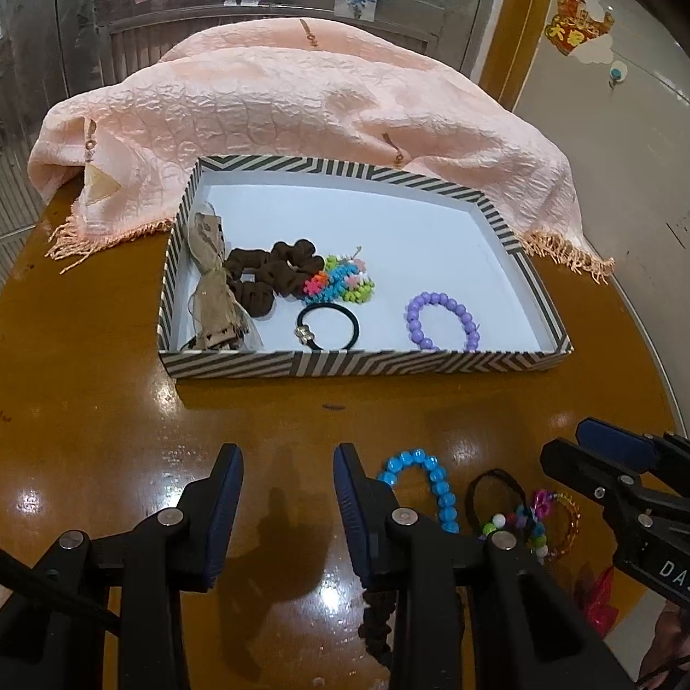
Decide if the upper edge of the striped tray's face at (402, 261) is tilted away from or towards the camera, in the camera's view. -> away
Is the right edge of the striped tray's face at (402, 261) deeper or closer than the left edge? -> deeper
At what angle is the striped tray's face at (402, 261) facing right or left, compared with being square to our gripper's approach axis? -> right by 7 degrees
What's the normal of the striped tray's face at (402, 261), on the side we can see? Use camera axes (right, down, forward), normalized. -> x=0.24, y=-0.51, z=-0.83
